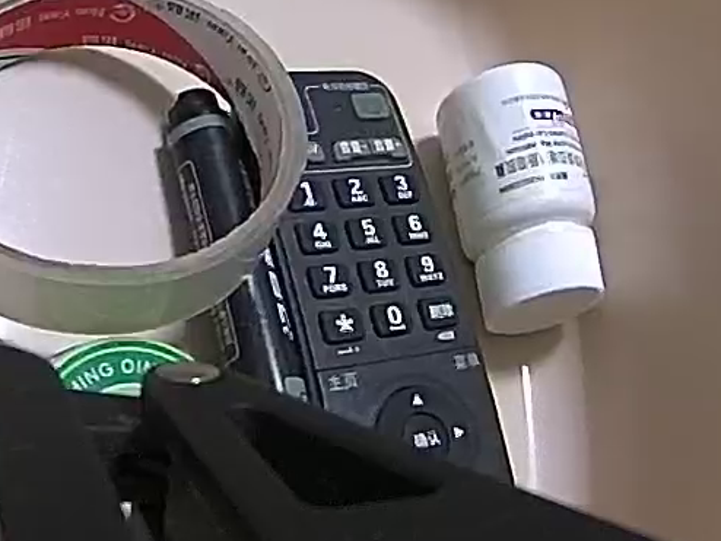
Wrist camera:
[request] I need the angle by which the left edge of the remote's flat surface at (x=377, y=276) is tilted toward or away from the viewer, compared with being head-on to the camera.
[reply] 31 degrees toward.
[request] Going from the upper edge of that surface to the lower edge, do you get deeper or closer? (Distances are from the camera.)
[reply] Closer.
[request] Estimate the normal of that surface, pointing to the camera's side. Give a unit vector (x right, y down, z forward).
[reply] (0.45, -0.42, -0.78)
